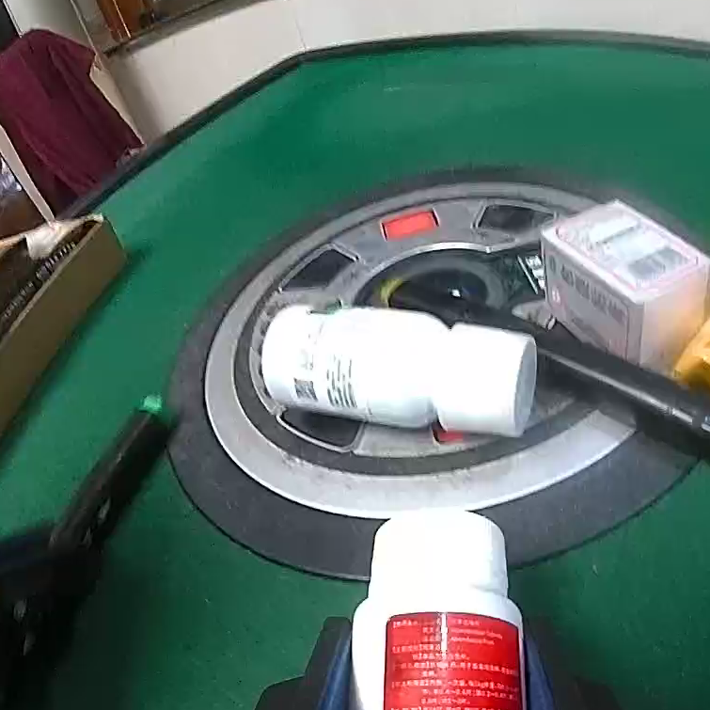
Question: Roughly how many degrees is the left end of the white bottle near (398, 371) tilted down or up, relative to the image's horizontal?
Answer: 8° up.

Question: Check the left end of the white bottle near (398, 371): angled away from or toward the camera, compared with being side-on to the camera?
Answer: Away.

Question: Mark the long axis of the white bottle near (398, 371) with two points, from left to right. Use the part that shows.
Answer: (259, 354) and (536, 392)

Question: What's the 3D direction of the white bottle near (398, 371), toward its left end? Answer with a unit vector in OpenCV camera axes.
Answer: x=-0.90, y=-0.11, z=0.43

